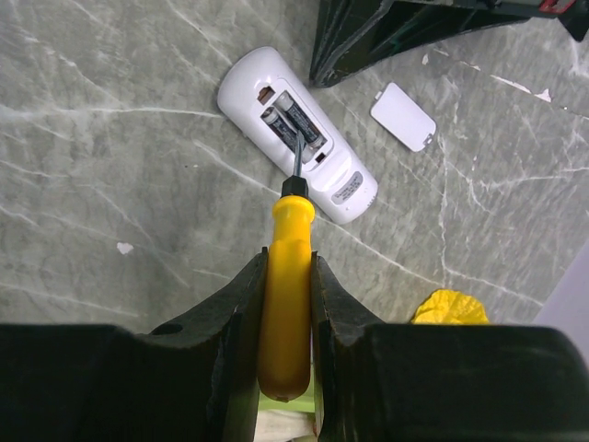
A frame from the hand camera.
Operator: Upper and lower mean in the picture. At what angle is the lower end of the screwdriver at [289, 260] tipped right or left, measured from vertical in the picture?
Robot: left by 4 degrees
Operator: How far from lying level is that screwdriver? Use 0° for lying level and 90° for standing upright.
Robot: 60 degrees
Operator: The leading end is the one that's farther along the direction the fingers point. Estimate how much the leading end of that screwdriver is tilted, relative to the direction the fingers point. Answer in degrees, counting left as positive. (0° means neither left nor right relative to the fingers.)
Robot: -1
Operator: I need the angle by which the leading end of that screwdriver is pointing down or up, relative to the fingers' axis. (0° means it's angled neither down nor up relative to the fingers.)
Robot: down by 7 degrees
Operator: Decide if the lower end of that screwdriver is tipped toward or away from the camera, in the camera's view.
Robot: toward
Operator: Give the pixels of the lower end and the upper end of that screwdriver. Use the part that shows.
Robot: [279, 400] and [299, 131]
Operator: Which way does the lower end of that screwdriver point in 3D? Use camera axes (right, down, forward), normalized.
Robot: (-0.05, 0.69, -0.72)
